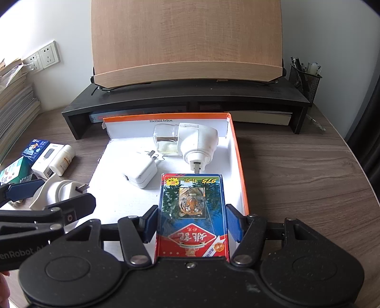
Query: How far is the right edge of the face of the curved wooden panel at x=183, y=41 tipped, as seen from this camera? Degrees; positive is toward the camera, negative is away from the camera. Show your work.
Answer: Normal (right, down, forward): (-0.05, 0.49, -0.87)
Result: 5
